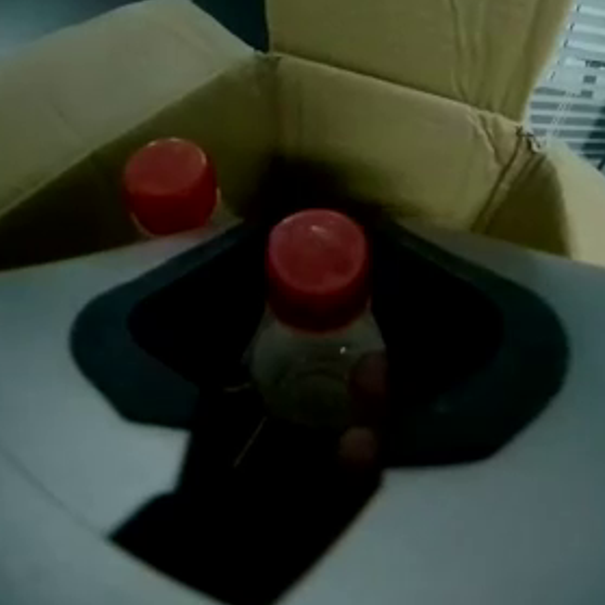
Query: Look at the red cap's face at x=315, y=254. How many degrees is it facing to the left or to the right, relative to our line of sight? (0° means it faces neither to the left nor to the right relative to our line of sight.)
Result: to the right by 3°
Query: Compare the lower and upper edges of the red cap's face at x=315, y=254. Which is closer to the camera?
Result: the lower edge
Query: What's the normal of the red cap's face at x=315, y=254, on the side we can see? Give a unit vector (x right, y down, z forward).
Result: [0.02, -0.20, -0.98]
